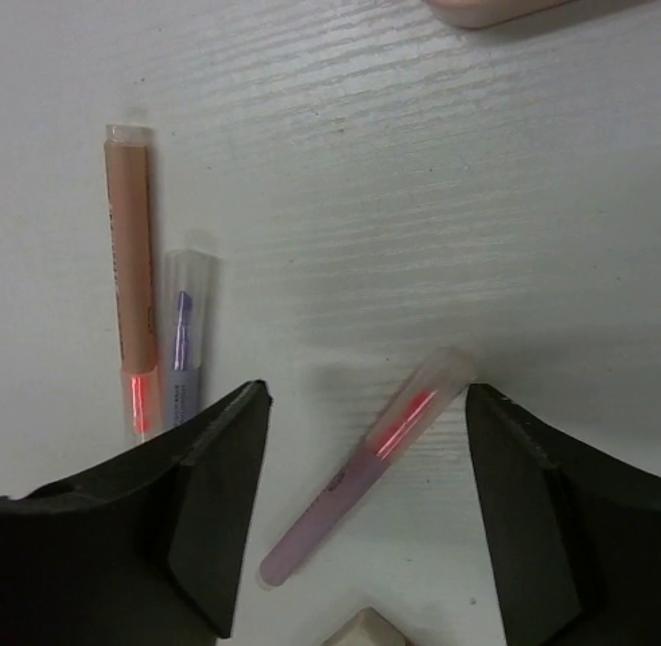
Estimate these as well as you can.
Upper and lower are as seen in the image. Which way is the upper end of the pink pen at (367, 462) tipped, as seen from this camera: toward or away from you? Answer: toward
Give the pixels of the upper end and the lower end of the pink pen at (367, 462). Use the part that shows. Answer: (462, 353) and (262, 583)
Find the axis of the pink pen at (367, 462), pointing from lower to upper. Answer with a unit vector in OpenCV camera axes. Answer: (0.50, -0.73, -0.47)
